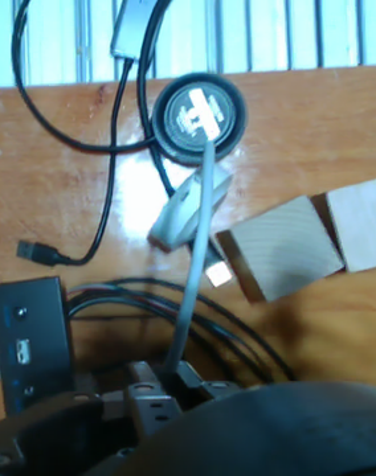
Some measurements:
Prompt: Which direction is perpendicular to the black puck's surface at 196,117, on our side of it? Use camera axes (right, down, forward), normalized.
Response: x=0.10, y=-0.07, z=-0.99

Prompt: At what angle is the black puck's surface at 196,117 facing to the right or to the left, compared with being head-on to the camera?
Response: 6 degrees to the right

